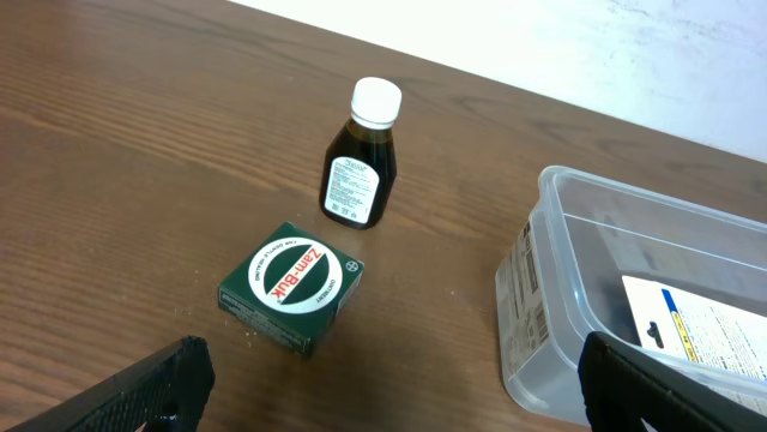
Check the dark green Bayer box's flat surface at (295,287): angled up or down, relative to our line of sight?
Up.
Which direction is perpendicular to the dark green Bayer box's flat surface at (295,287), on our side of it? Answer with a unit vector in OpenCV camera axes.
(0.23, -0.62, -0.75)
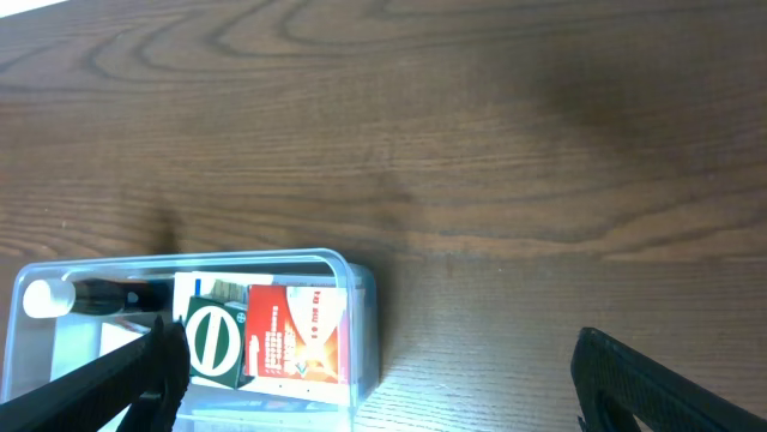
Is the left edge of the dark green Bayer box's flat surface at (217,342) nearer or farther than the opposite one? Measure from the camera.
Farther.
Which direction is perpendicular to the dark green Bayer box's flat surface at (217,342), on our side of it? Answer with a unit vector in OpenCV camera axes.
(-0.30, -0.12, -0.95)
